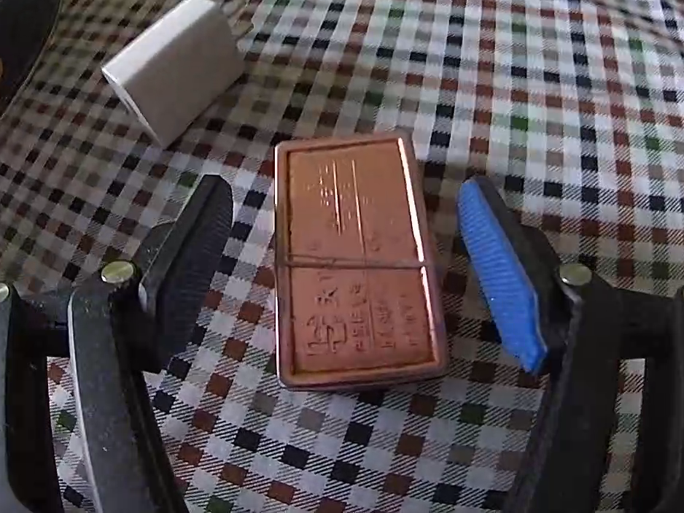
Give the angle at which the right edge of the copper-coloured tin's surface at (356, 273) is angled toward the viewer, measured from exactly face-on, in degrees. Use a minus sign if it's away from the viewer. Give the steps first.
Normal (right, down, forward): x=-0.07, y=-0.31, z=-0.95
Result: 3
